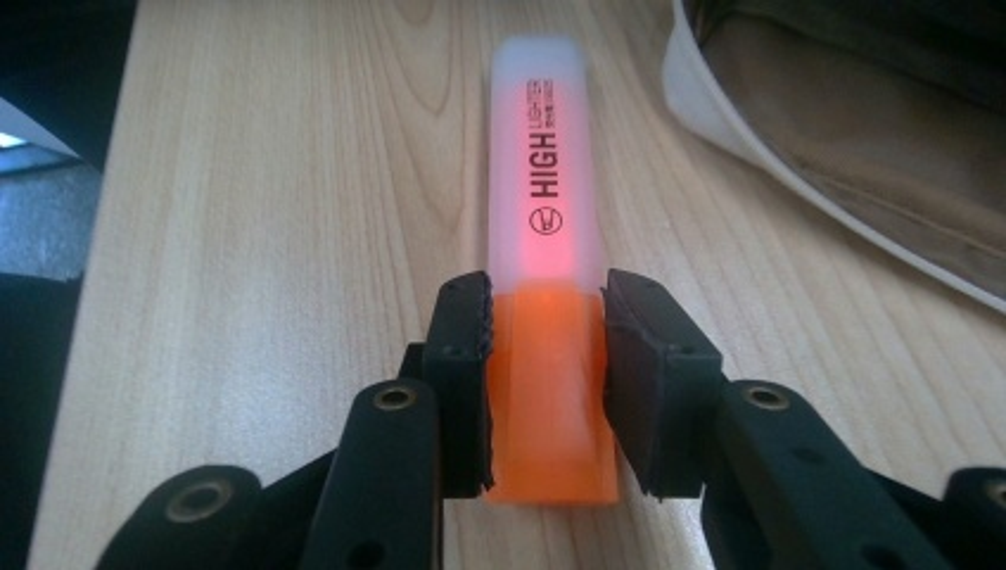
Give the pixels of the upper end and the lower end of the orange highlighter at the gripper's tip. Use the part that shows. (x=542, y=36) and (x=550, y=502)
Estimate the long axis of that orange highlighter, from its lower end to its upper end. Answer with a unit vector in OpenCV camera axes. x=0.03, y=-0.83, z=0.56
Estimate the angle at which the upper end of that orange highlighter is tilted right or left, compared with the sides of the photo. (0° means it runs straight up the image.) 1 degree left
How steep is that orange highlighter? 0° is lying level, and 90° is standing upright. 9 degrees
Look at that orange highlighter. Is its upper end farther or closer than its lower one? farther
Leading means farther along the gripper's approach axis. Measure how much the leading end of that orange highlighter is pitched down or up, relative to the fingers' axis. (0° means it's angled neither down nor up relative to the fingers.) 38 degrees up
